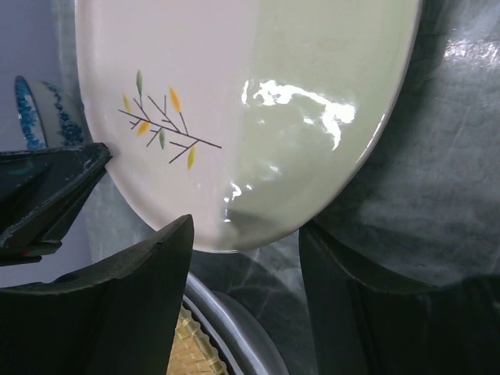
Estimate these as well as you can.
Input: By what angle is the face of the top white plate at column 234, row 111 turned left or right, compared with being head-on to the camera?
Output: left by 40°
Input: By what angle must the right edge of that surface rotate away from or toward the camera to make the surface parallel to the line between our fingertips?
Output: turn it away from the camera by 35°
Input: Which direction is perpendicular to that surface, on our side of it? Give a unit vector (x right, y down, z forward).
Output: [-0.60, 0.16, -0.78]
